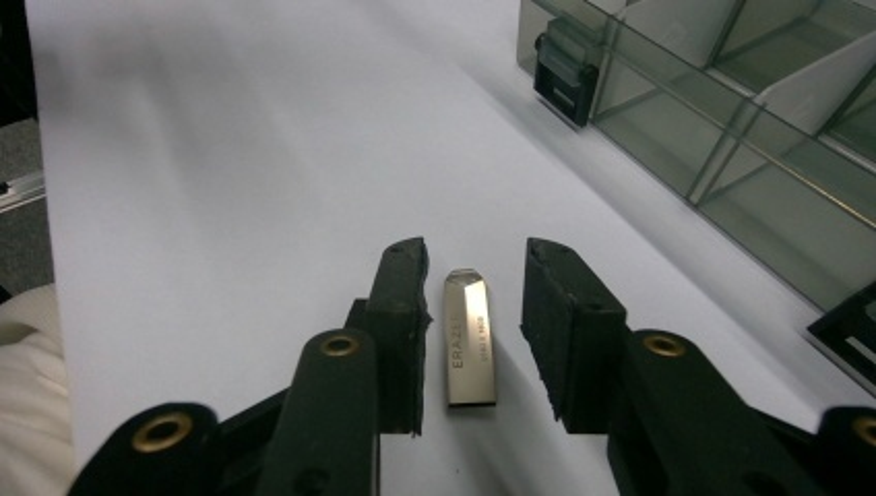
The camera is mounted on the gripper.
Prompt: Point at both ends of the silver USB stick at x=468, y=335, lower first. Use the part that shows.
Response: x=471, y=405 and x=464, y=269

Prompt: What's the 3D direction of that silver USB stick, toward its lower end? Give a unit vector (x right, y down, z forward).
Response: [0.01, 0.83, -0.55]

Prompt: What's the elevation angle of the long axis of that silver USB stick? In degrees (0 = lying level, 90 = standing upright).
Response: 1°.

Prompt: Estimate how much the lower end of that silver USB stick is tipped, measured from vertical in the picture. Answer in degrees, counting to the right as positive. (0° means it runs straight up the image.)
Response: 3

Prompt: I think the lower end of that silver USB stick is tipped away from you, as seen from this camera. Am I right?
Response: No.

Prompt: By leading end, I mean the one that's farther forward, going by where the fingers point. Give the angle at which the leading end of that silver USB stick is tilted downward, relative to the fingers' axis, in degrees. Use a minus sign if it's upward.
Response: -38

